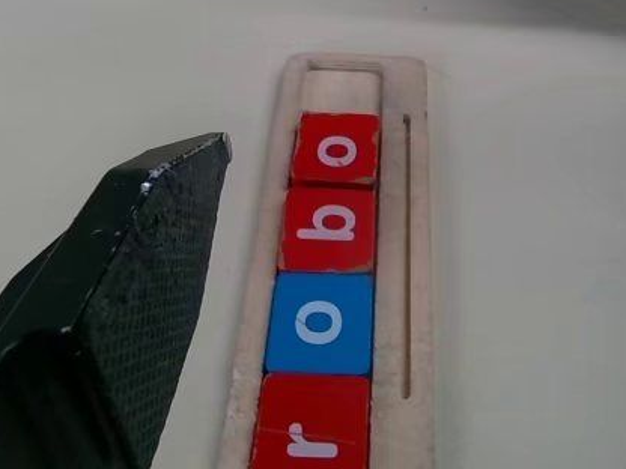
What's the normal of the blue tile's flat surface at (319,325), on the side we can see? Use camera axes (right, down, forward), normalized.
x=-0.04, y=-0.44, z=-0.90
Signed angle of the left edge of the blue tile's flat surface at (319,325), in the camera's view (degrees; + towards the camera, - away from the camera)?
-2
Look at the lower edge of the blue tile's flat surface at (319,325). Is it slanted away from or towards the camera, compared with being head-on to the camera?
towards the camera
